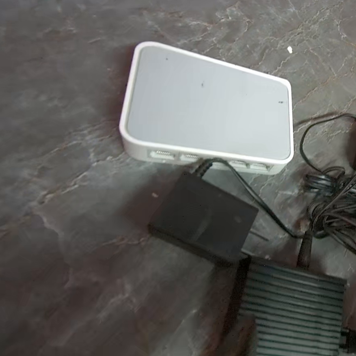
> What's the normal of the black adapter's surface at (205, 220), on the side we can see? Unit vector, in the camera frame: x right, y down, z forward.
[0.03, -0.34, -0.94]
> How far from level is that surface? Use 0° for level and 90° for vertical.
0°
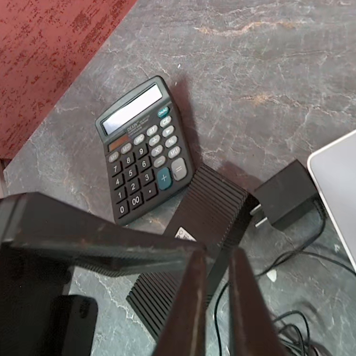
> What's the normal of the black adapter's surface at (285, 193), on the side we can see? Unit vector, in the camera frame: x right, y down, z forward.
[-0.61, -0.33, -0.72]
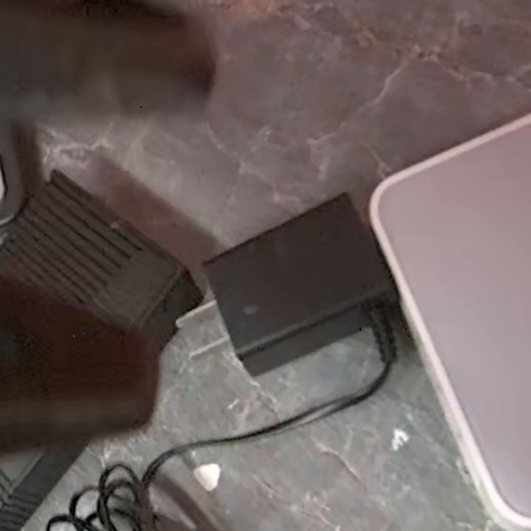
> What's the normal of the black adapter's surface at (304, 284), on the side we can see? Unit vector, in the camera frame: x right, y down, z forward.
[-0.18, -0.38, -0.91]
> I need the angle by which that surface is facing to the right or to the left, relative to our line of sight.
To the left by 8°
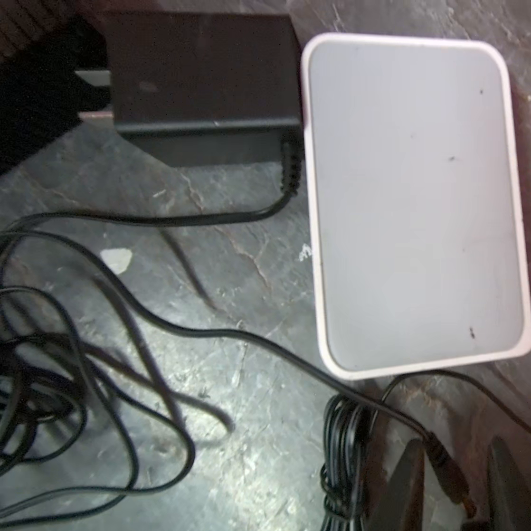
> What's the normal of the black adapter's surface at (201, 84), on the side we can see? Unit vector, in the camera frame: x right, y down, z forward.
[-0.32, -0.10, -0.94]
